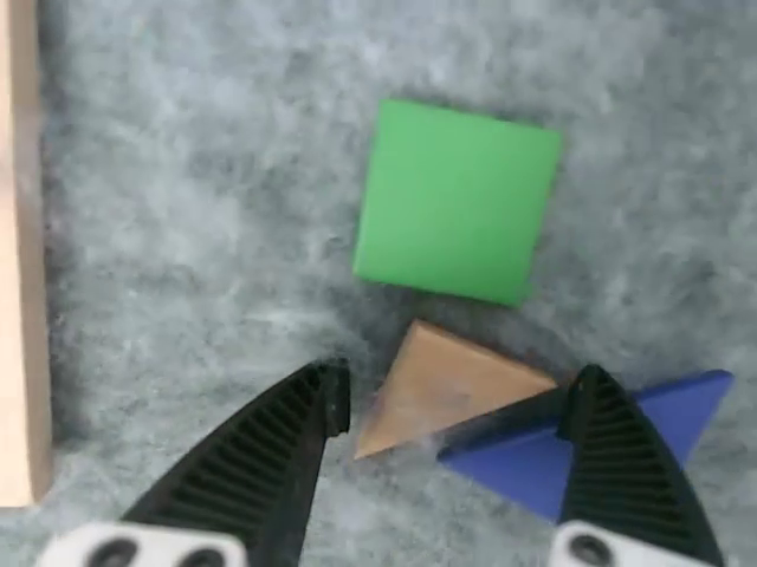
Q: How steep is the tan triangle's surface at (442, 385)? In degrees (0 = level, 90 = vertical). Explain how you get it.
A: Normal (right, down, forward): x=-0.01, y=0.31, z=-0.95
Up: x=0.03, y=0.23, z=-0.97
Result: 5°
